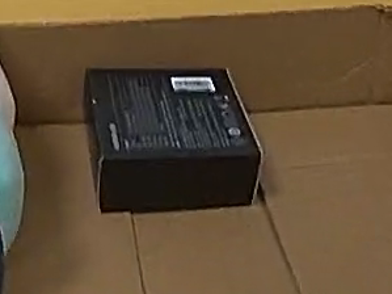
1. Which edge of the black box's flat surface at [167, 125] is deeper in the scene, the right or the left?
right
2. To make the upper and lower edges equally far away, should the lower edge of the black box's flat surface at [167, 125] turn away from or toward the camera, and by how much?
turn it 53° away from the camera
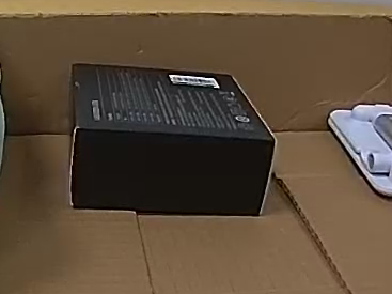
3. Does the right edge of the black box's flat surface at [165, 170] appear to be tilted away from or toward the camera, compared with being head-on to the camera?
away
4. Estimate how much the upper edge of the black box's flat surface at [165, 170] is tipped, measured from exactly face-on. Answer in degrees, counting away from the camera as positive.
-24
